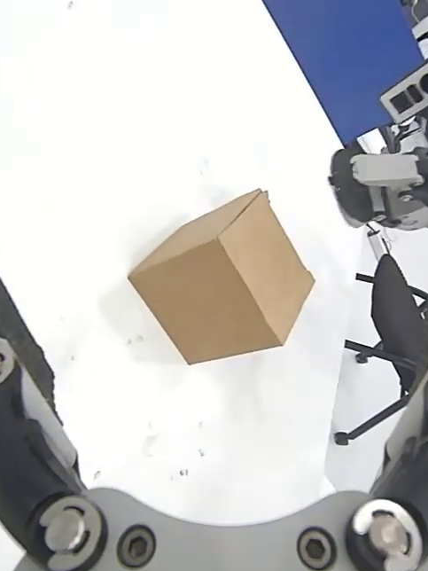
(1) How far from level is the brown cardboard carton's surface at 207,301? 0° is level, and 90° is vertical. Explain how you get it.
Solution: Normal (right, down, forward): [-0.38, 0.53, -0.76]
Up: [0.75, -0.26, -0.60]
Result: 88 degrees
